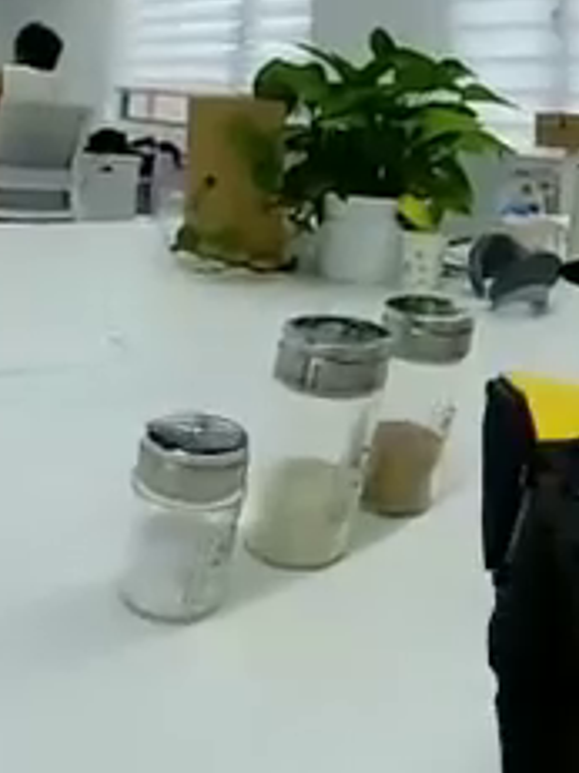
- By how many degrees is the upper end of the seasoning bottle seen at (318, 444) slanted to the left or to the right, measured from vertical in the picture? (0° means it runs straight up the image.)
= 11° right
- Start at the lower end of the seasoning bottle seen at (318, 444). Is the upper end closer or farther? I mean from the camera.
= closer
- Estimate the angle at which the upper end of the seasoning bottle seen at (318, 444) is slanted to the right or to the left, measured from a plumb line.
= 1° left
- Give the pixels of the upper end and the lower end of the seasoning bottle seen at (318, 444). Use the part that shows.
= (339, 319) and (290, 568)
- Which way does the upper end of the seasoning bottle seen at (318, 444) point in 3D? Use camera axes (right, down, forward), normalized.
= [0.13, -0.93, -0.34]
